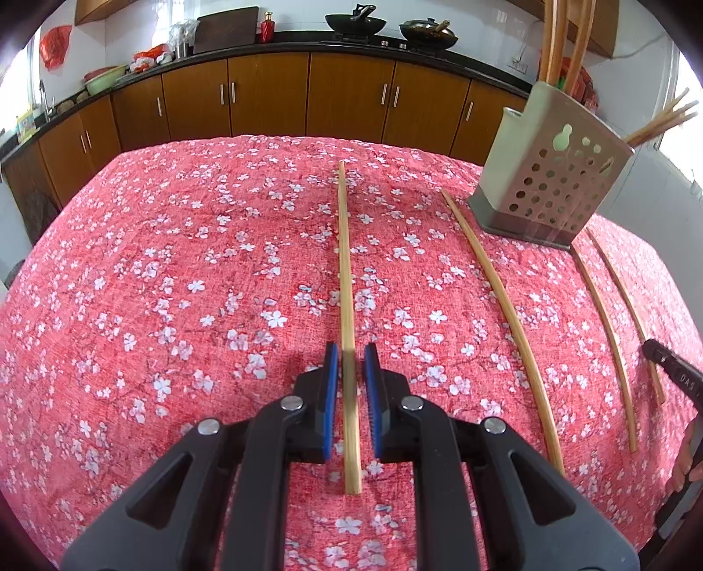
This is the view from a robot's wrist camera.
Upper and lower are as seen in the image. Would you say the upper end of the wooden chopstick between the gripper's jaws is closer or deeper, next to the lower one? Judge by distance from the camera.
Deeper.
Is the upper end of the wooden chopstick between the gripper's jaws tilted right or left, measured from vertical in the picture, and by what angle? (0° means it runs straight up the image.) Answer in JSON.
{"direction": "left", "degrees": 2}
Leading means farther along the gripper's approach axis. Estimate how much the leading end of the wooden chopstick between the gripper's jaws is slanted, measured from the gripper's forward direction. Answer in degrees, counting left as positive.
3
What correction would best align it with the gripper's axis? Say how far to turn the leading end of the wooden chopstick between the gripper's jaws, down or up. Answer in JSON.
{"turn": "down", "degrees": 36}
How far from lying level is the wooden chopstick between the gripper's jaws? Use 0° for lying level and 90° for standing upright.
0 degrees.
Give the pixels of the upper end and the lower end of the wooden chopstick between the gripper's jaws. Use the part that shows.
(x=341, y=161) and (x=354, y=494)
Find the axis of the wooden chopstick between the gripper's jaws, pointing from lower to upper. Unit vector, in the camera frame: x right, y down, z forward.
x=-0.04, y=-0.78, z=0.63
